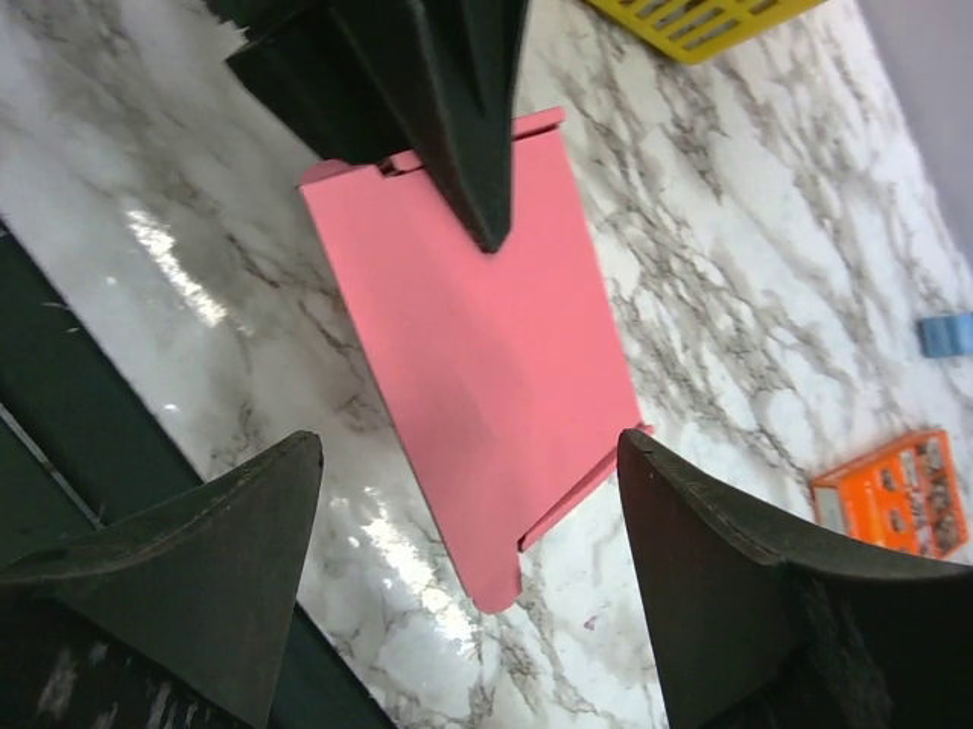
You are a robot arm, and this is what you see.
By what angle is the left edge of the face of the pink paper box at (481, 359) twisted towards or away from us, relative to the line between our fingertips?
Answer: towards us by 42°
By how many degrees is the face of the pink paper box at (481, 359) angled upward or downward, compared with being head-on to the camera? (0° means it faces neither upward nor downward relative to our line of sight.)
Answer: 0°
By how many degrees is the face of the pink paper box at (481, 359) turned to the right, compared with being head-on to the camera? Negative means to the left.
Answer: 41
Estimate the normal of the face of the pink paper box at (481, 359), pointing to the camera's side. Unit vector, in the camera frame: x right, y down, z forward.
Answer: x=0.66, y=0.00, z=-0.75
